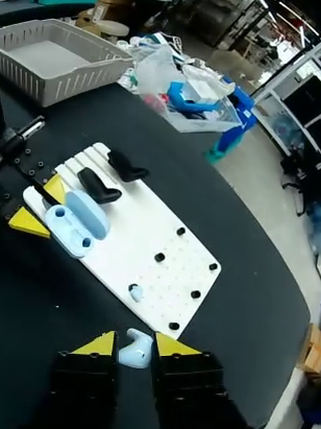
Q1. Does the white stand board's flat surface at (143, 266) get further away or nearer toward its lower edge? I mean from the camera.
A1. nearer

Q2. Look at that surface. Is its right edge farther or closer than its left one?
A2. farther

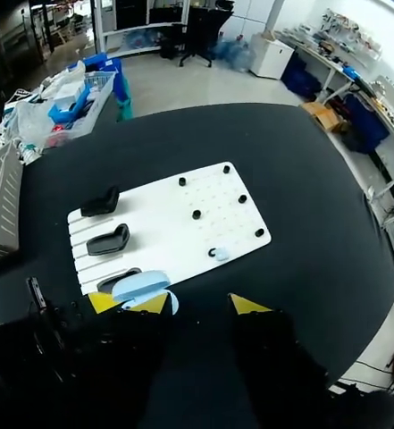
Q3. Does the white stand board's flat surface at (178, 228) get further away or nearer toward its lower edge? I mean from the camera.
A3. nearer

